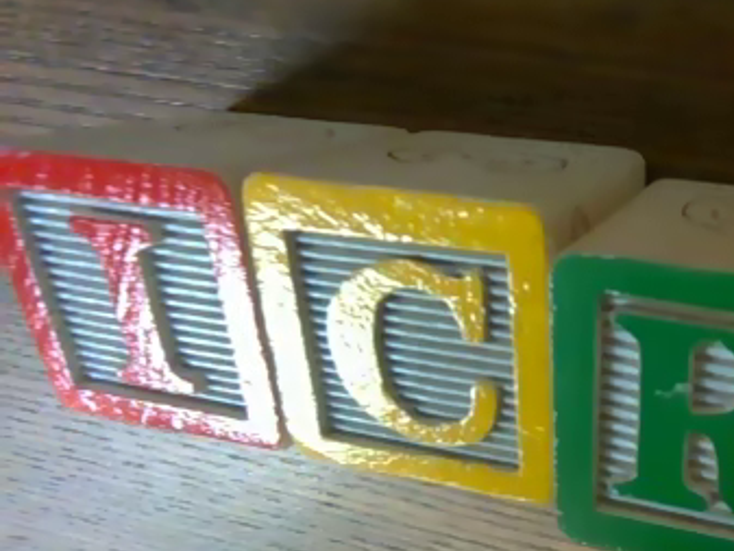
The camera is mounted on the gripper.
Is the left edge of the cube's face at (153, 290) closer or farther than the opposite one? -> Farther.
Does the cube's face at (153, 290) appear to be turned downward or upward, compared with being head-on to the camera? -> Downward.
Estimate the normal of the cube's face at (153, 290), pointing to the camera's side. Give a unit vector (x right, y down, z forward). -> (-0.56, 0.30, -0.77)
